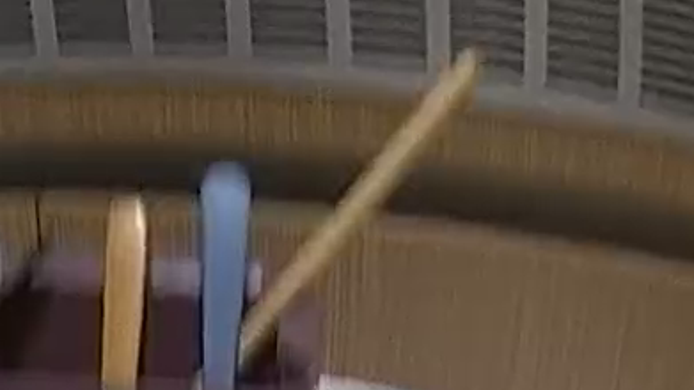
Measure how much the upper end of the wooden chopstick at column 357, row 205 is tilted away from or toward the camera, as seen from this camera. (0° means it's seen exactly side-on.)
10 degrees away
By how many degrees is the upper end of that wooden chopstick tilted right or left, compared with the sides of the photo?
40 degrees right
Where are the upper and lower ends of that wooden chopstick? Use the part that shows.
column 481, row 54 and column 230, row 357
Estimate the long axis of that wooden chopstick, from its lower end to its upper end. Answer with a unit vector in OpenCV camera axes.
x=0.63, y=-0.75, z=0.17
